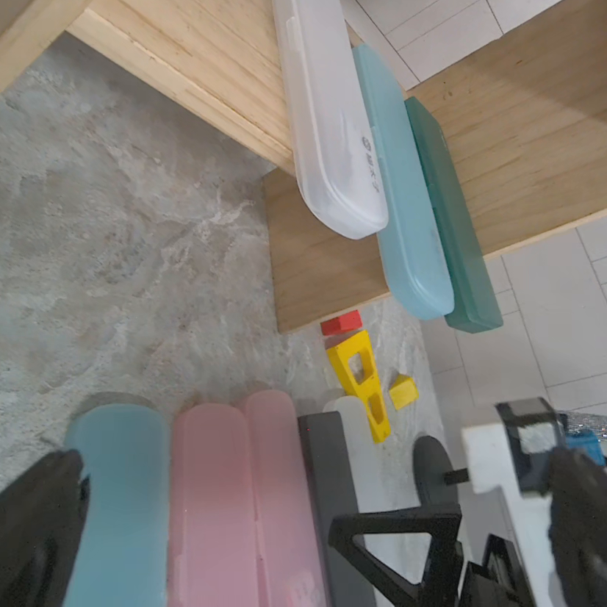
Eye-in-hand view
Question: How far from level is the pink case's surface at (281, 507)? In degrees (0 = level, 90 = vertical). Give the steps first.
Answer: Normal (right, down, forward): (0.73, -0.20, -0.66)
Up: (0.79, -0.27, -0.56)
Result: 8 degrees

